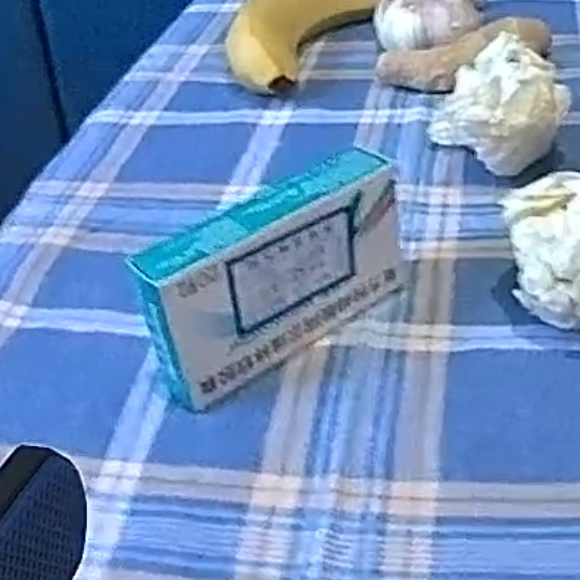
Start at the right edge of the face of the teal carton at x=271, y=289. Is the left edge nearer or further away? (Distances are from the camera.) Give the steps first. Normal (right, down, forward): [0.60, 0.40, -0.69]
Result: nearer
